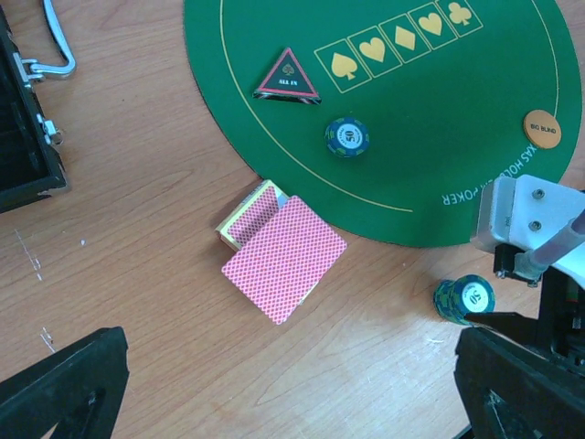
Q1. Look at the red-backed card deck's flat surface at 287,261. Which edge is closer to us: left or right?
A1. Left

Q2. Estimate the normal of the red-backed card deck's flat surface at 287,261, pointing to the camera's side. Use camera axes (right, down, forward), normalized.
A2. [0.23, -0.21, -0.95]

